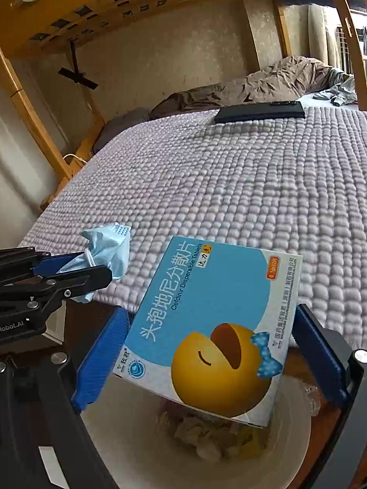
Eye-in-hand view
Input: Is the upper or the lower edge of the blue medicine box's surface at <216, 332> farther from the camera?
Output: Upper
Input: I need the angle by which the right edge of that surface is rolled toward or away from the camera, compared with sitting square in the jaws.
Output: 9° toward
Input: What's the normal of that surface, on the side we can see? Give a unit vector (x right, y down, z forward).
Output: (-0.24, -0.61, -0.76)
